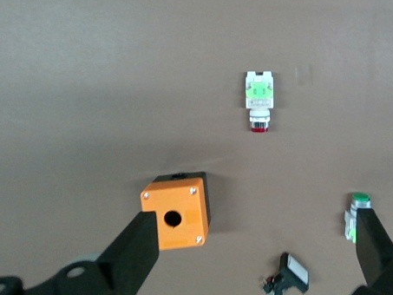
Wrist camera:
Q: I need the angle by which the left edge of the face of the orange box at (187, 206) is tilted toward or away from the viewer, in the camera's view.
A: Away from the viewer by 12 deg
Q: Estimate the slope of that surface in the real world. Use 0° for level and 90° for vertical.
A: 0 deg
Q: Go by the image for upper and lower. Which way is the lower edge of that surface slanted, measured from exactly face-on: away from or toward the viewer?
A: Away from the viewer
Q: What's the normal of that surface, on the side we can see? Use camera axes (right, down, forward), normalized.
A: x=-0.17, y=0.24, z=-0.96
